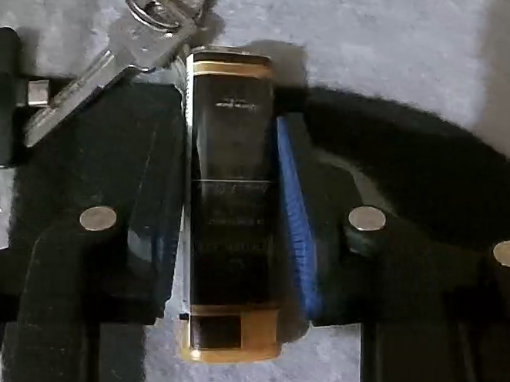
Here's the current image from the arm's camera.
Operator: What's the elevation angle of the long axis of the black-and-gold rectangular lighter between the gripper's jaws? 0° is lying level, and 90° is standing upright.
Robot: 4°
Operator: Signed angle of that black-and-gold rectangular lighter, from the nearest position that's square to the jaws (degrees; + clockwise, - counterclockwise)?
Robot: 0
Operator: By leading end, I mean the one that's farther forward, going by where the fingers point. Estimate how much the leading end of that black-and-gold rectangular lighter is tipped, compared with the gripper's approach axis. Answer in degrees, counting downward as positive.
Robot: -51
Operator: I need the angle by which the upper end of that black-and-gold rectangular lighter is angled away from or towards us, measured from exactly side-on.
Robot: Away by 1°
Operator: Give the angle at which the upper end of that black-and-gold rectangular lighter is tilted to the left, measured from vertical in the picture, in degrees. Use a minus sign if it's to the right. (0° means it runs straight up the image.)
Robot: 0
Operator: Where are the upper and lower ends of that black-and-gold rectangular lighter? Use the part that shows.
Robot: (231, 48) and (229, 363)
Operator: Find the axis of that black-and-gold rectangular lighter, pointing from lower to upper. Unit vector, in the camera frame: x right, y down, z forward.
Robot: (-0.01, -1.00, 0.05)
